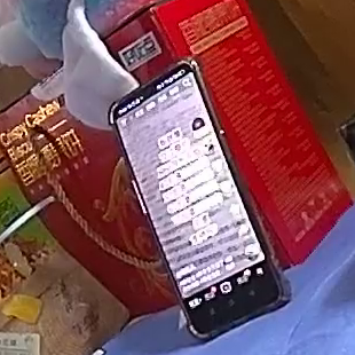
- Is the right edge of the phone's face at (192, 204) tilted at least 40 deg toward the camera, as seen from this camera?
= No.
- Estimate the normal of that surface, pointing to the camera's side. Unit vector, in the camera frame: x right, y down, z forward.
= [-0.54, 0.02, -0.84]
